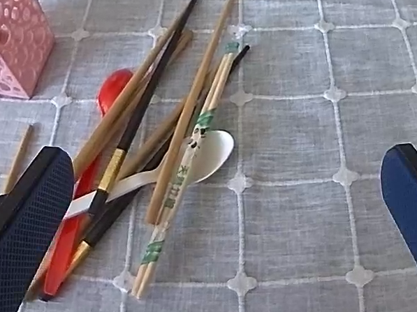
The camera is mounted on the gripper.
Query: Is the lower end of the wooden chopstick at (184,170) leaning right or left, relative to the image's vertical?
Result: left
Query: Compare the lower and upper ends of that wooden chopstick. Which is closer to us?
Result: lower
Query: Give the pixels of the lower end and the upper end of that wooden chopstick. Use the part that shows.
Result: (134,297) and (234,43)
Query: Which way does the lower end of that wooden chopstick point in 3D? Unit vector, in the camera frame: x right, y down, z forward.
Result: [-0.32, 0.88, -0.36]
